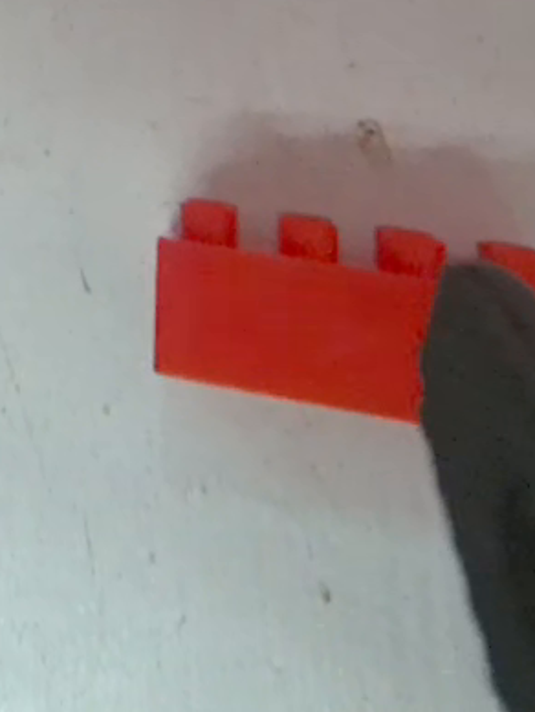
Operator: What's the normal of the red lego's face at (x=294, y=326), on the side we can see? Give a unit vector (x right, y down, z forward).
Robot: x=-0.02, y=0.08, z=-1.00
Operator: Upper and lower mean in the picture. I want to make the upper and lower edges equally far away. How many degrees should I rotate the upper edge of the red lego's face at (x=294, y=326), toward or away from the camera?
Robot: Turn it away from the camera by 3°.
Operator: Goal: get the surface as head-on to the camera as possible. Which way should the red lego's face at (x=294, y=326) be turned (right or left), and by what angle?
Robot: 0°.
